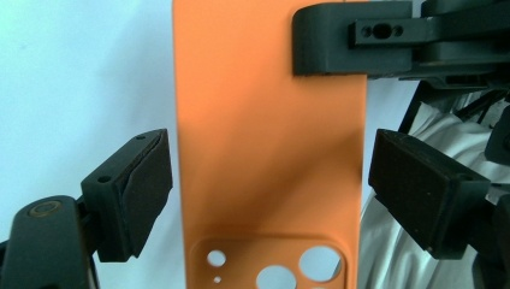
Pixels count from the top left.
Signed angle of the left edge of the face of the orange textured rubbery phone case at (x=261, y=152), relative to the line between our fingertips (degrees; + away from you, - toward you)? 2
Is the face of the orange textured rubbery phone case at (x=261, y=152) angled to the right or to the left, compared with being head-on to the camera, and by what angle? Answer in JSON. {"direction": "left", "degrees": 1}
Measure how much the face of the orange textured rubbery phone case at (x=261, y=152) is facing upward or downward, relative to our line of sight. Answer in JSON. {"direction": "down", "degrees": 8}
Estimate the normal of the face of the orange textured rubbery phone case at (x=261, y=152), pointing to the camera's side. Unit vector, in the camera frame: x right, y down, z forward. (-0.04, 0.11, -0.99)
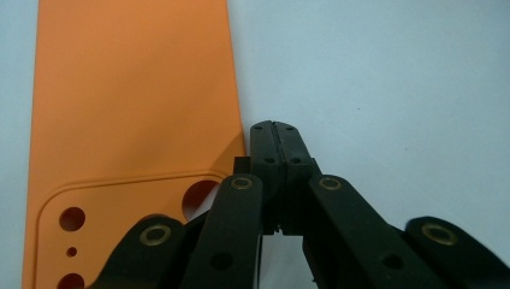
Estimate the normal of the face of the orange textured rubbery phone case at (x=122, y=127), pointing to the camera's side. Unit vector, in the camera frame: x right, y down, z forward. (0.16, -0.25, -0.95)
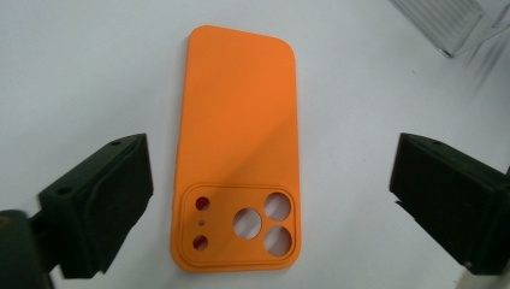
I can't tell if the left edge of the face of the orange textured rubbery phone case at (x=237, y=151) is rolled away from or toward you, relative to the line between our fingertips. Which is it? Toward.
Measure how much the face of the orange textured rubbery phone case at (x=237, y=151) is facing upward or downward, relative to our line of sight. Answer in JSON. {"direction": "up", "degrees": 14}
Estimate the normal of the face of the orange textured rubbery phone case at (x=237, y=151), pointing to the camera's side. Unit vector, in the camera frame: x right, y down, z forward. (0.27, -0.26, -0.93)
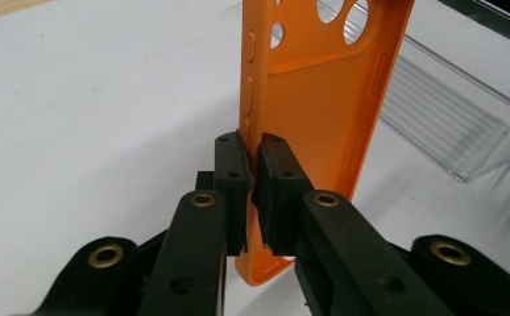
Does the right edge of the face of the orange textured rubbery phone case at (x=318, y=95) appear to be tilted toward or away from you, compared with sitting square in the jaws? Away.
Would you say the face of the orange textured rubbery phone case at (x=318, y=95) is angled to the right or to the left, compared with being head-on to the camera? Right.
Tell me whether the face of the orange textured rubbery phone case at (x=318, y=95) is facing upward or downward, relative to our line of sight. Down.
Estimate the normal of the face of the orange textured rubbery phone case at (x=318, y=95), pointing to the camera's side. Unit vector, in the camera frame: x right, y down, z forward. (0.54, 0.52, -0.66)
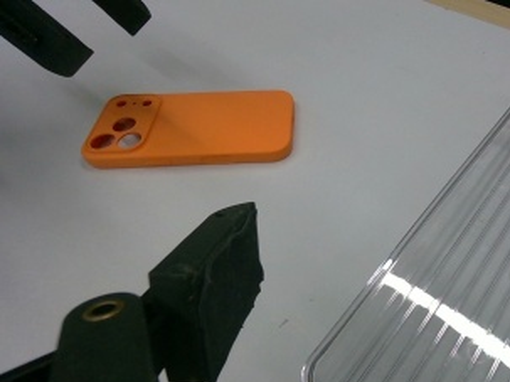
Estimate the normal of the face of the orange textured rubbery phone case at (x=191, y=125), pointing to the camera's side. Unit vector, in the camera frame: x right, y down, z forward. (-0.18, -0.62, -0.76)
